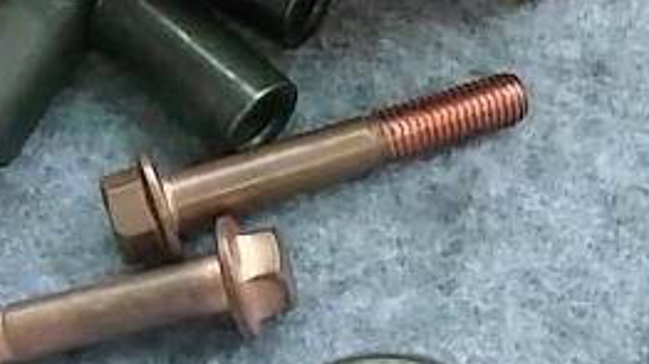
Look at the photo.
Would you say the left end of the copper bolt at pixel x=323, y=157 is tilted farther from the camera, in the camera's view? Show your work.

Ends: left x=112, y=225; right x=526, y=92
Axis, right to left (right, down, forward): x=-0.93, y=0.31, z=-0.18
Result: No.

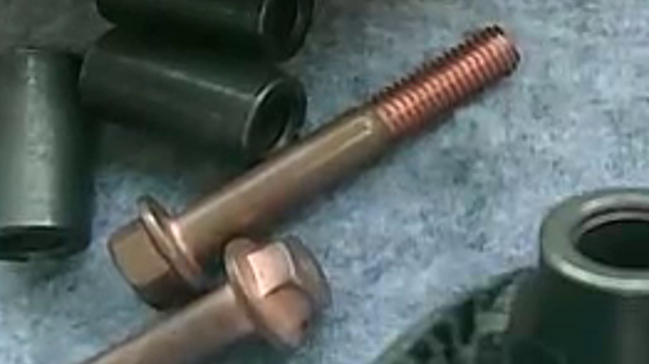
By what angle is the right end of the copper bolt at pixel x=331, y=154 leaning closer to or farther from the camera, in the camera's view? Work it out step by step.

Ends: right x=513, y=43; left x=127, y=280
Axis, left to right (right, down, forward): x=0.84, y=-0.55, z=0.03
Result: 3° farther from the camera.

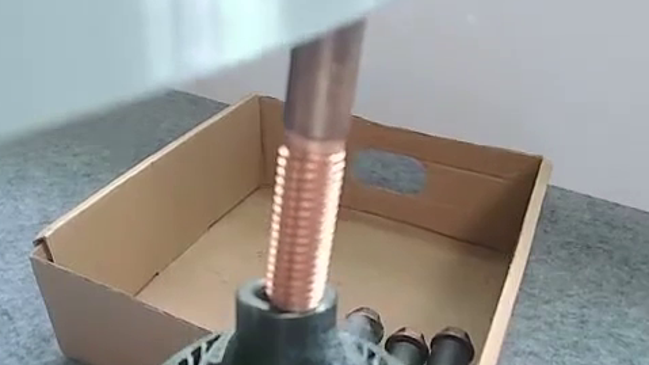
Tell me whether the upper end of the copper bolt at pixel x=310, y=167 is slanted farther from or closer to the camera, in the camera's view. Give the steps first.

Ends: upper x=327, y=16; lower x=294, y=311
Axis, lower to upper (right, down, forward): x=0.12, y=-0.89, z=-0.44
Result: Closer to the camera.

